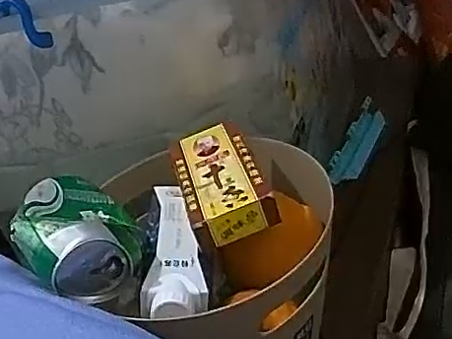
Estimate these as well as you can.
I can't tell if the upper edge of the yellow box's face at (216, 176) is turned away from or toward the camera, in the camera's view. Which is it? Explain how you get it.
Normal (right, down, forward): (-0.32, -0.80, -0.50)
Result: Away from the camera.
